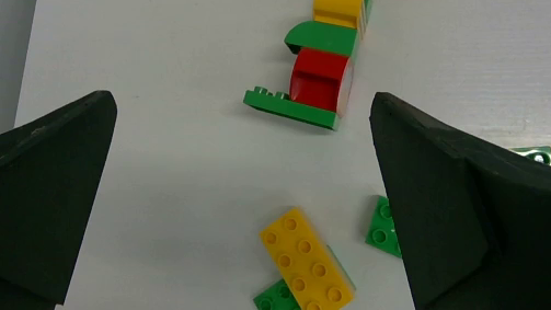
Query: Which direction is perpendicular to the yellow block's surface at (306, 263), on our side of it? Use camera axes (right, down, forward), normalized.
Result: x=-0.20, y=-0.06, z=-0.98
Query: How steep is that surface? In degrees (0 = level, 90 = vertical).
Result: 2°
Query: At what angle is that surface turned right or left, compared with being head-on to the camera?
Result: 8° left
